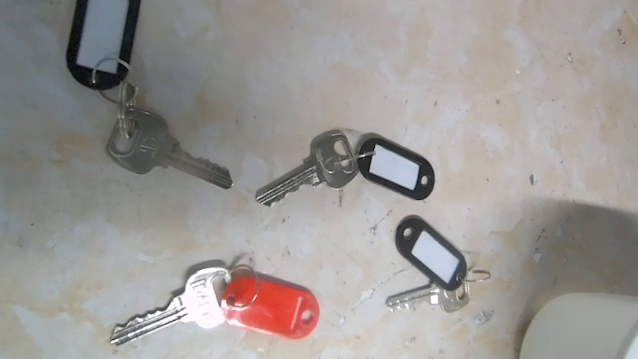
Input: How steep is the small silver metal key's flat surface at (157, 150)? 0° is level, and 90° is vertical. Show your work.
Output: Normal (right, down, forward): (0.33, 0.03, -0.94)
Up: (0.32, 0.00, -0.95)
Result: 2°
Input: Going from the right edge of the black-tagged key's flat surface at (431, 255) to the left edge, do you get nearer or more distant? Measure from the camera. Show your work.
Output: Normal (right, down, forward): (0.29, -0.07, -0.95)
Result: nearer
